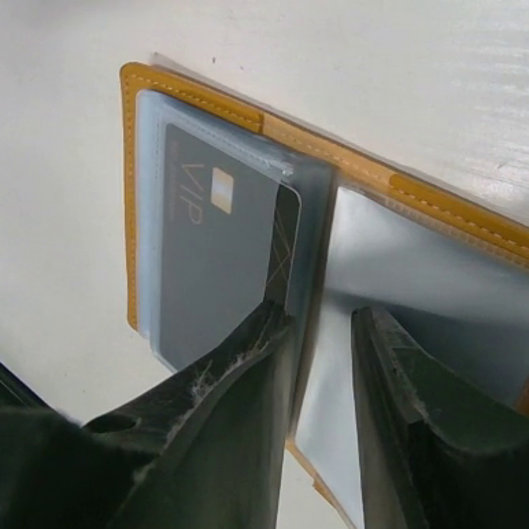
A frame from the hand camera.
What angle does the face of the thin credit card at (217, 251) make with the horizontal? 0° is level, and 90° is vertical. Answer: 2 degrees
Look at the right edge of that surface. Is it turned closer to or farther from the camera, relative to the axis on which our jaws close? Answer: Closer to the camera
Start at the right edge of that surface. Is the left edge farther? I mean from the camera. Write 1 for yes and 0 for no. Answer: 1
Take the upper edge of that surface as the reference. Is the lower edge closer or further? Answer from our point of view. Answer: Further
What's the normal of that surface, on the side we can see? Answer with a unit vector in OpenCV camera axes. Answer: (-0.74, 0.28, -0.61)
